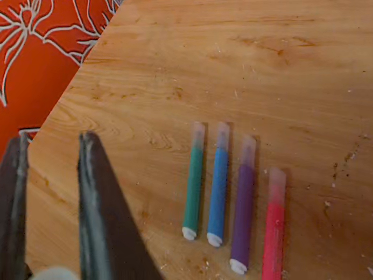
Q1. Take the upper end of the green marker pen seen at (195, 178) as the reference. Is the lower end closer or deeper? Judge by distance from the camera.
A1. Closer

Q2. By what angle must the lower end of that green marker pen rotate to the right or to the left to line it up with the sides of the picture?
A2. Turn it right by 5°

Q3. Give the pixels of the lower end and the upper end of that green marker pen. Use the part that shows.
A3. (190, 240) and (200, 122)

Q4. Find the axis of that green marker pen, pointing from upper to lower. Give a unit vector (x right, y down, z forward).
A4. x=-0.16, y=0.82, z=-0.55

